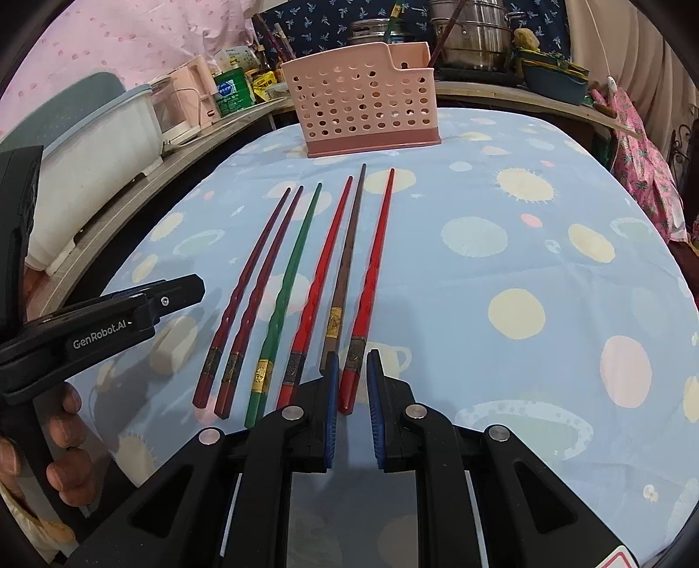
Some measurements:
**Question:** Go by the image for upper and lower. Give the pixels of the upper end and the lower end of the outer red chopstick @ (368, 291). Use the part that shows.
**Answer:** (392, 168) and (342, 414)

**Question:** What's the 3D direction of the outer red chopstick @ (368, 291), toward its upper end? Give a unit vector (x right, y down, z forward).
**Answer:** (0.20, -0.74, 0.64)

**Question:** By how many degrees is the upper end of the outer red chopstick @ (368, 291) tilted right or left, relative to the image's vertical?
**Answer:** 12° right

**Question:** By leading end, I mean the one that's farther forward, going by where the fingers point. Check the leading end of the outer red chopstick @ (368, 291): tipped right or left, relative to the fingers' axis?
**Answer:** Right

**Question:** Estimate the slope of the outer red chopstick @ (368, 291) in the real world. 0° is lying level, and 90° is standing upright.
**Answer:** 1°

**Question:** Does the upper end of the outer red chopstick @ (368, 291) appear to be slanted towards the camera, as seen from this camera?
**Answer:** Nope

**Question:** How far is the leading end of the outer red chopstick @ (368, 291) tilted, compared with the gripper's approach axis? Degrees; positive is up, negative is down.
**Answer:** 37

